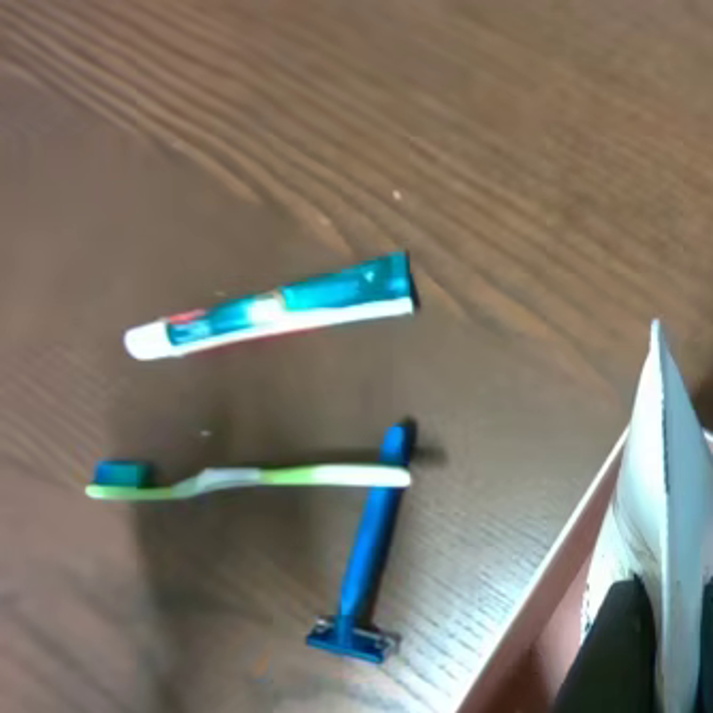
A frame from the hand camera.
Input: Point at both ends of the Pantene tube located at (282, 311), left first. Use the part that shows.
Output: (127, 350) and (414, 278)
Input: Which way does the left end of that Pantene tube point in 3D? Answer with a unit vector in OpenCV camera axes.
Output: (-0.86, 0.23, 0.45)
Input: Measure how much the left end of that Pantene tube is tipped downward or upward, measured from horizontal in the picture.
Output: Down by 14°.
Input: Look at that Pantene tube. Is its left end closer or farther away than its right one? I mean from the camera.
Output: Farther away.
